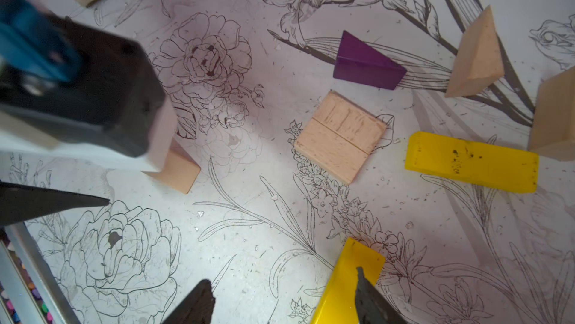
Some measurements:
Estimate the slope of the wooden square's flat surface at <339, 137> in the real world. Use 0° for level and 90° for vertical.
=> 1 degree.
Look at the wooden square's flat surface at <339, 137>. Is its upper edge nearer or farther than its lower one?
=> Farther.
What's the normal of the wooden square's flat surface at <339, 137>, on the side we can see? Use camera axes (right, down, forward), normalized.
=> (-0.09, -0.22, -0.97)
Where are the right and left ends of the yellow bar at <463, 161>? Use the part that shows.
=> <541, 179> and <406, 147>
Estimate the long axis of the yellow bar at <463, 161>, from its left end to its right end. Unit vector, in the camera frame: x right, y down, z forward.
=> (0.96, 0.24, -0.14)
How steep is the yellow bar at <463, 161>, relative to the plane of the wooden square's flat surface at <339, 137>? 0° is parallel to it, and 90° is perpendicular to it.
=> 0 degrees.
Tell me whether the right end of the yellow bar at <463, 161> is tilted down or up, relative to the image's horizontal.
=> Down.
